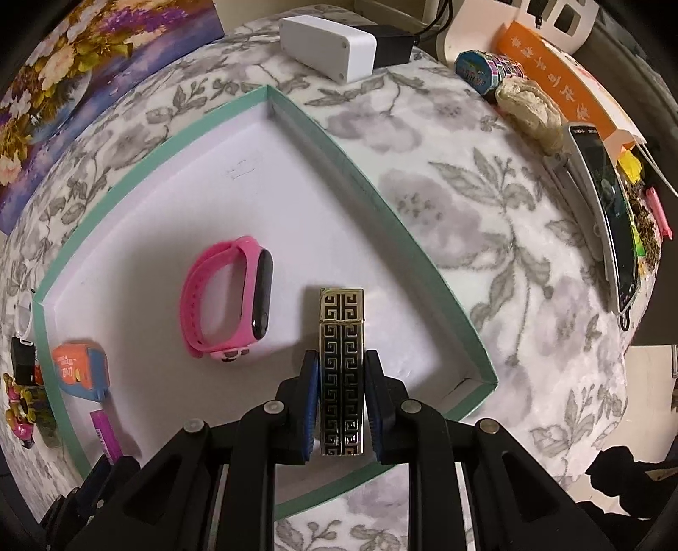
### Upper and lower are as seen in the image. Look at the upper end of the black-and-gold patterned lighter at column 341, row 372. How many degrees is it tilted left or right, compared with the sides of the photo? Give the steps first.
Ends: upper column 340, row 287; lower column 343, row 456
Result: 1 degree left

